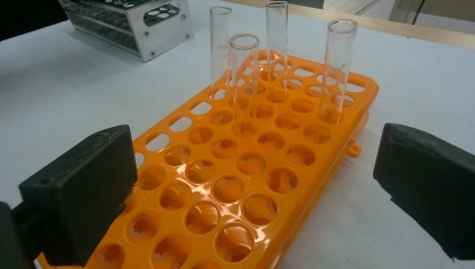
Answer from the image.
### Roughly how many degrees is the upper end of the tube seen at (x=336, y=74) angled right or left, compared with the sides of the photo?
right by 7 degrees

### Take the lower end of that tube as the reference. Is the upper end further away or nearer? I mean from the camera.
nearer

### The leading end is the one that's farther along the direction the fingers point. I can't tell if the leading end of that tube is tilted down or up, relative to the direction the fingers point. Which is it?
down

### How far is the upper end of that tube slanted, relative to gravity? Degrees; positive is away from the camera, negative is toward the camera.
-6

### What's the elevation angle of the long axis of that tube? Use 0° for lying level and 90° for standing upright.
82 degrees

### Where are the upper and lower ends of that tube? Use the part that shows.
(x=342, y=19) and (x=330, y=123)

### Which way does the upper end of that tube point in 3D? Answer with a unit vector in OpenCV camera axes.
x=-0.20, y=-0.63, z=-0.75

